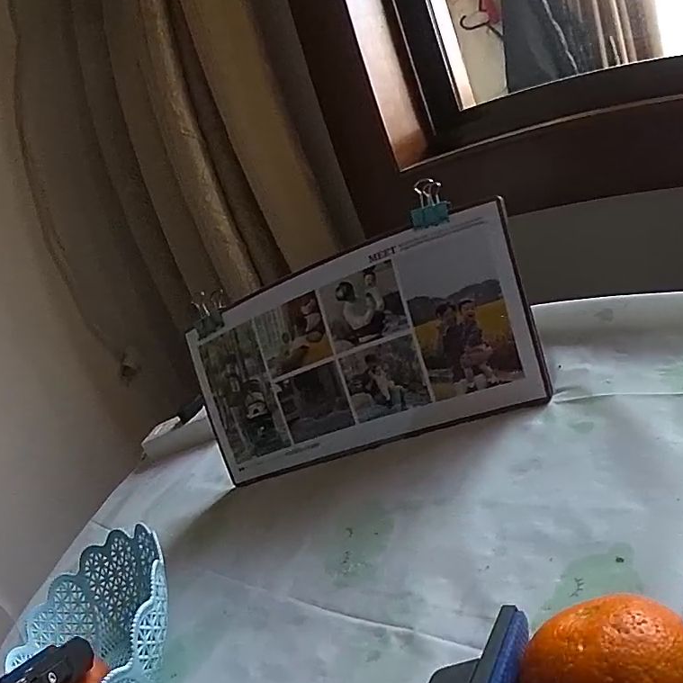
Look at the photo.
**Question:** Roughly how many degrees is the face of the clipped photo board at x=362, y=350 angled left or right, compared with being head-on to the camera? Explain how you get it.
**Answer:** Normal (right, down, forward): [-0.47, 0.13, -0.88]
Result: Left by 26 deg.

